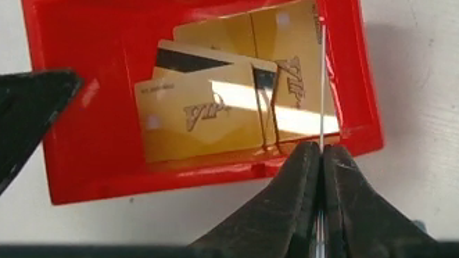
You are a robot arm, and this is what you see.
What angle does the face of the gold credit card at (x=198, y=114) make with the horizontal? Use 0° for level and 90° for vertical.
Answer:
15 deg.
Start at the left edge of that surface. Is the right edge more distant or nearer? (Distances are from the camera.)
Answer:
Nearer.
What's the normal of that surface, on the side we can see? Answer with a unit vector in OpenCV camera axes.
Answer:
x=-0.36, y=0.01, z=-0.93
